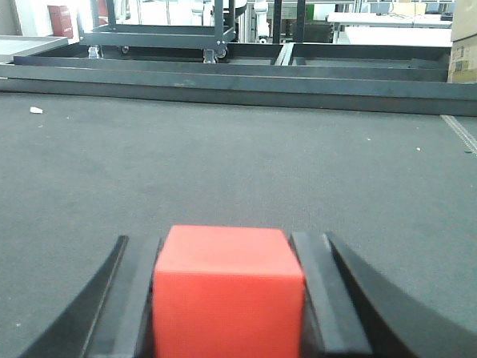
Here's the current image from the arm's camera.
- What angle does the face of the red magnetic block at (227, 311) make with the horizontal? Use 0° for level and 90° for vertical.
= 72 degrees.
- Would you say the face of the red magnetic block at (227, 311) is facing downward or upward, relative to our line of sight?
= Down.
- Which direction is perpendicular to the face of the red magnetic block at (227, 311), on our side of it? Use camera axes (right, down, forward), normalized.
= x=0.01, y=0.21, z=-0.98
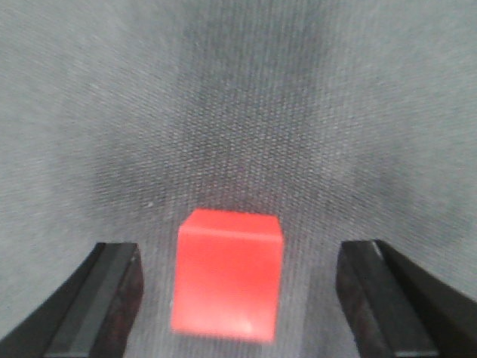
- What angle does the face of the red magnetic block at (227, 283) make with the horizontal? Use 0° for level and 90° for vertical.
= 2 degrees.
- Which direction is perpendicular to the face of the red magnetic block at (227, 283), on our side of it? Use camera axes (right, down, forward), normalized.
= x=-0.01, y=0.06, z=-1.00
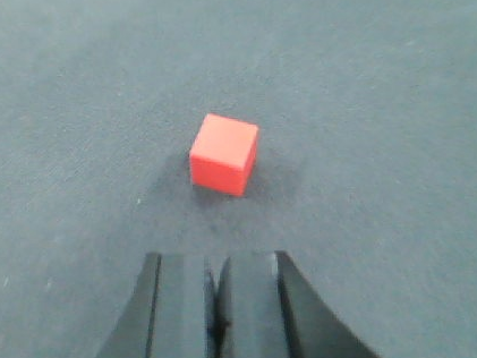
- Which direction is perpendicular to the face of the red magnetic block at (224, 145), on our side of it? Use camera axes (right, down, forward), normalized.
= x=0.04, y=-0.60, z=-0.80
